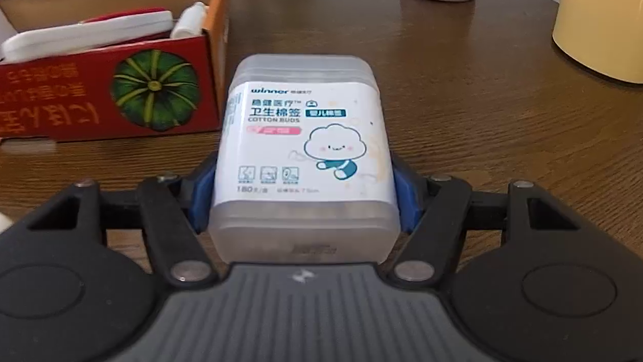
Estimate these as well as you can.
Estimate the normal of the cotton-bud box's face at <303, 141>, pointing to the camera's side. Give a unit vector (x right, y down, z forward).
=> [0.06, -0.55, -0.83]
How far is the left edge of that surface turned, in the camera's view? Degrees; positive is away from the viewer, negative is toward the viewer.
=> -2
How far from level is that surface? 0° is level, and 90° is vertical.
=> 11°
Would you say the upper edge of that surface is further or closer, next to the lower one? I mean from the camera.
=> further
